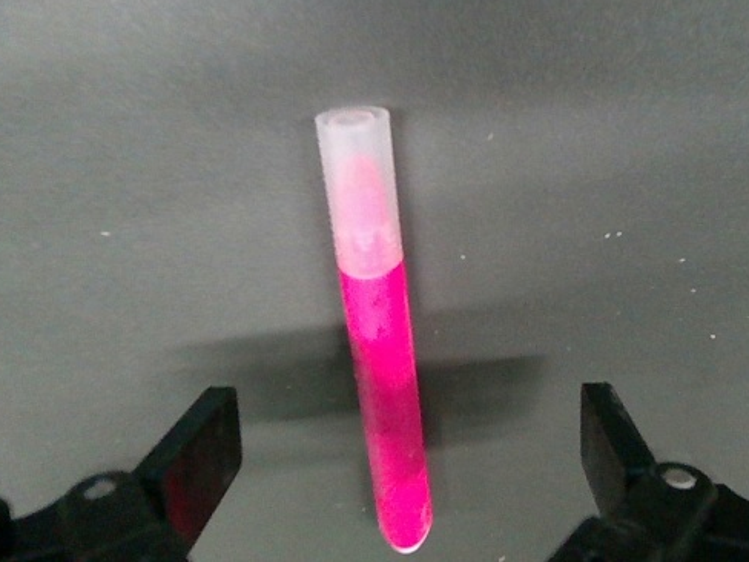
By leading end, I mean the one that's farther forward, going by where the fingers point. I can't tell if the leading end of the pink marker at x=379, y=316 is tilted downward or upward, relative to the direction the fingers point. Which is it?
Down.
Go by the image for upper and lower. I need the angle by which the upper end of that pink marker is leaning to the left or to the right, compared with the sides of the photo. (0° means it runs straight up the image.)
7° left.
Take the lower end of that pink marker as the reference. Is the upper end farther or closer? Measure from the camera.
Closer.
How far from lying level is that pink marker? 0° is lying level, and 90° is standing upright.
4°.
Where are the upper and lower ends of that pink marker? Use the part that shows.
x=352, y=107 and x=409, y=552
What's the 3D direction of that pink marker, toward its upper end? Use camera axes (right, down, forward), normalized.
x=-0.12, y=-0.87, z=-0.48
